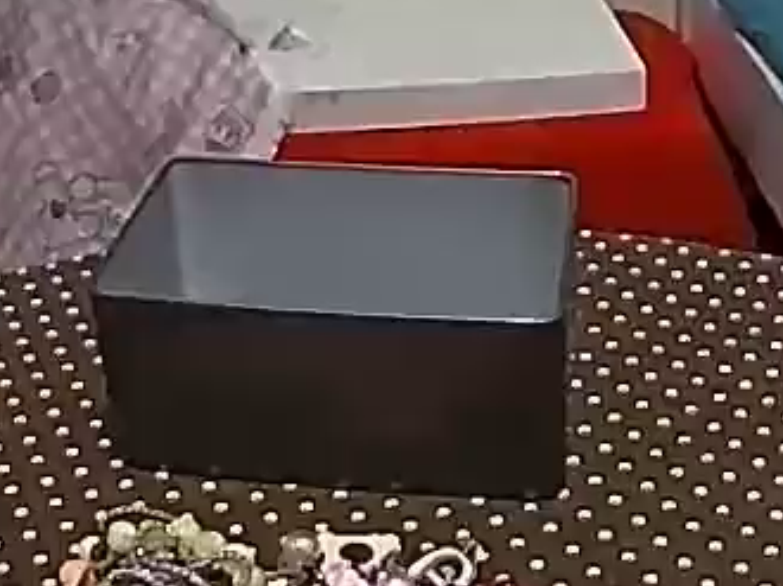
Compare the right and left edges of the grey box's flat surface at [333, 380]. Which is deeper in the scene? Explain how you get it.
Normal (right, down, forward): [-0.15, 0.53, -0.83]
Result: the left edge

